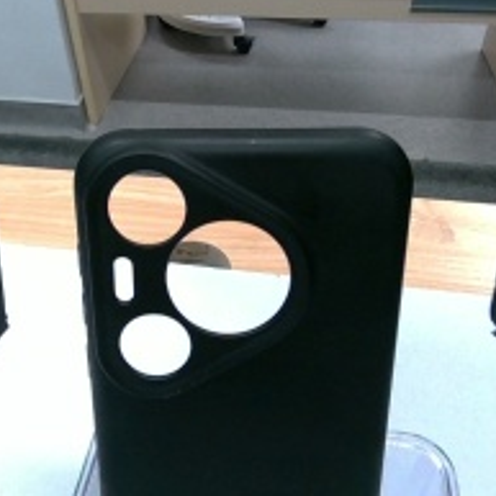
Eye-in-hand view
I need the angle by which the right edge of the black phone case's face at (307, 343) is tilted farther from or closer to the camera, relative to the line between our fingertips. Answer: 1 degree farther from the camera
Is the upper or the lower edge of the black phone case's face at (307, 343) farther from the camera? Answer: the lower edge
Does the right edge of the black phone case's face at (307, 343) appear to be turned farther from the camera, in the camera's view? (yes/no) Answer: yes
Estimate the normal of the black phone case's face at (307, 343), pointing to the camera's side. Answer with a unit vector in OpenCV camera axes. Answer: x=0.11, y=0.39, z=-0.92
